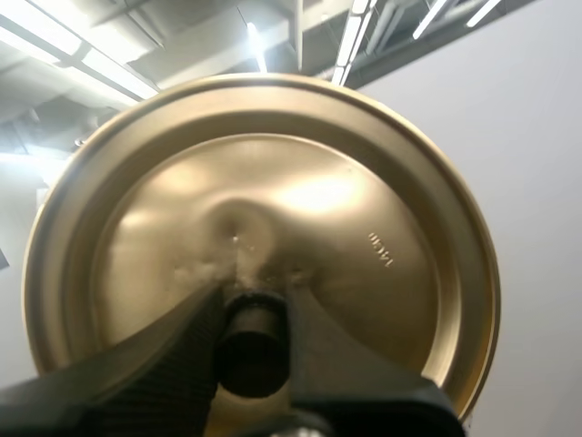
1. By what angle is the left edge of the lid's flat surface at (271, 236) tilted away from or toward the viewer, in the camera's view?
3° away from the viewer
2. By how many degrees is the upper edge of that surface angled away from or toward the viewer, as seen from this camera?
10° toward the viewer
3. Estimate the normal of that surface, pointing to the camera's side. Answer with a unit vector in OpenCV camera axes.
x=0.01, y=0.13, z=-0.99
